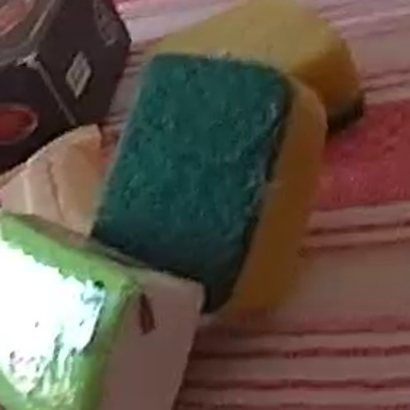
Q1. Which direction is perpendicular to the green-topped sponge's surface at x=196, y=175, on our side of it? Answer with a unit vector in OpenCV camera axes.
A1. (-0.58, -0.28, -0.76)

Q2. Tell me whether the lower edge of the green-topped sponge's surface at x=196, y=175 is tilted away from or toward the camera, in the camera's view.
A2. toward

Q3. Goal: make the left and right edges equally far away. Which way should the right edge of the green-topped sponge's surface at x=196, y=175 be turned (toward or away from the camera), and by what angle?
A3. turn it 38° away from the camera

